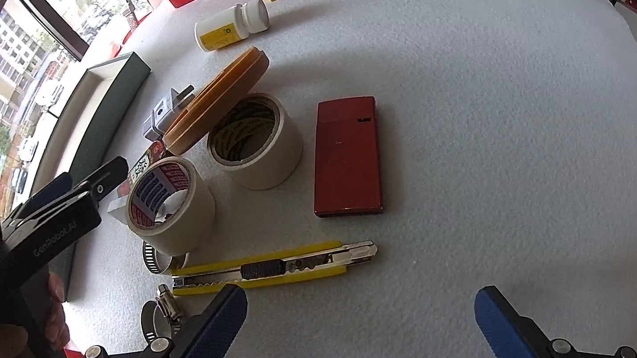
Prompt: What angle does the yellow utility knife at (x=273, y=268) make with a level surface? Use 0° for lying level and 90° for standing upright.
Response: 0 degrees.

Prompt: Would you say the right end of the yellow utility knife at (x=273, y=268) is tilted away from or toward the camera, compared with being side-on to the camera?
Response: Toward.

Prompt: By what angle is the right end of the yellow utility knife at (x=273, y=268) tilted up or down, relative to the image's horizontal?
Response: Up by 9 degrees.

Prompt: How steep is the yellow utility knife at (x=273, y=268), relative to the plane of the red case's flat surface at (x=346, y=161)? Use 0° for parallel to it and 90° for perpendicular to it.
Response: 1 degree.

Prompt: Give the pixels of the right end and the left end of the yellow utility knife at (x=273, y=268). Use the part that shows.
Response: (x=377, y=250) and (x=170, y=281)

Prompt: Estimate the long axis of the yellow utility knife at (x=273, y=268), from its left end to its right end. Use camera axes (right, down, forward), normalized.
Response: x=0.96, y=-0.22, z=-0.20

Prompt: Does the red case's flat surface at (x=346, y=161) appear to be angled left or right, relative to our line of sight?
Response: Left.

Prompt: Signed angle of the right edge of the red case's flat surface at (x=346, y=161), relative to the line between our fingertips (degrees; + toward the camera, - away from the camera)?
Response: 8

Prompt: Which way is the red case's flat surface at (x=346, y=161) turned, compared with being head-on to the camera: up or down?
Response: Up.

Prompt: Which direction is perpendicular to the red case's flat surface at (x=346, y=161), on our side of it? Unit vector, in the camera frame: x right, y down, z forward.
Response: x=-0.28, y=-0.36, z=-0.89

